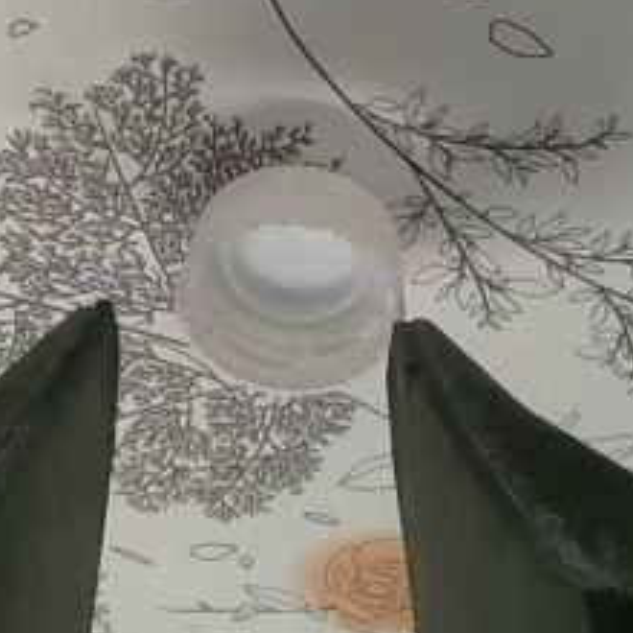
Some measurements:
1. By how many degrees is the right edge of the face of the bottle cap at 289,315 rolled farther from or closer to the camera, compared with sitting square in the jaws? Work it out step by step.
Normal (right, down, forward): [0.03, 0.21, -0.98]
Line between the fingertips: [1.00, 0.00, 0.04]
Result: 1° closer to the camera.
